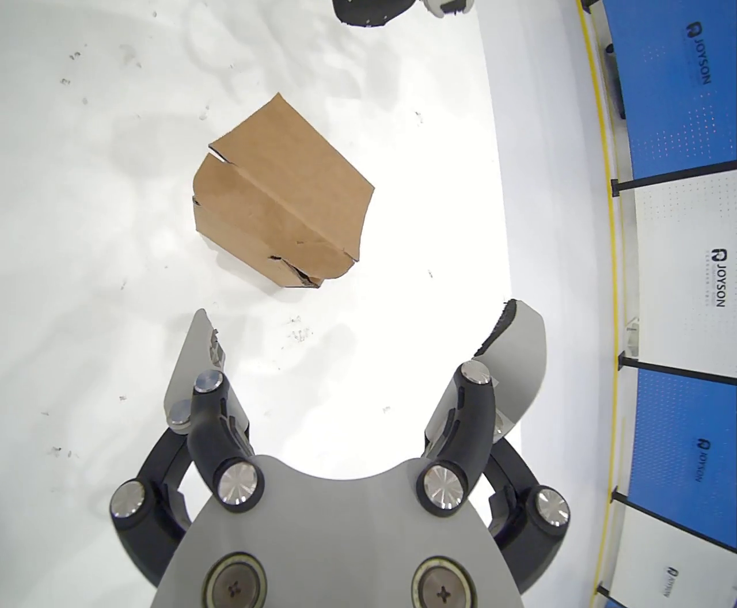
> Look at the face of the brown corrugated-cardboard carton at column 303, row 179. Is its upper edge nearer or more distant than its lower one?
More distant.
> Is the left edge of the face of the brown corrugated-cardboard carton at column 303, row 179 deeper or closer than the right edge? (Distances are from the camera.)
Closer.
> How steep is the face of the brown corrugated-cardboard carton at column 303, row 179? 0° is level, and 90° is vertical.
11 degrees.
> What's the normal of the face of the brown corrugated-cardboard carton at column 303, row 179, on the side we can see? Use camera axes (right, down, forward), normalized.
[0.59, -0.08, -0.80]
